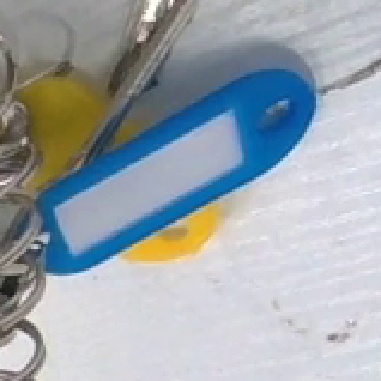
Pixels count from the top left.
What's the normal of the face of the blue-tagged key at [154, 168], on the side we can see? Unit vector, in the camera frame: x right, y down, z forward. [0.21, 0.30, -0.93]
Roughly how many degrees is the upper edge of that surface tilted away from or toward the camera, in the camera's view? toward by 17°
